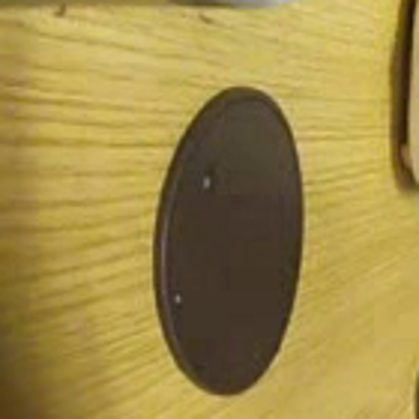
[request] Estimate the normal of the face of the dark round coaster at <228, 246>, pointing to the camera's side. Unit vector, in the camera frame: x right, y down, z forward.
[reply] [0.86, 0.08, -0.50]
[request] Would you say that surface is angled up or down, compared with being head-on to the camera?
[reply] down
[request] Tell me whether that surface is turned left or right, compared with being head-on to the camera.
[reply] right
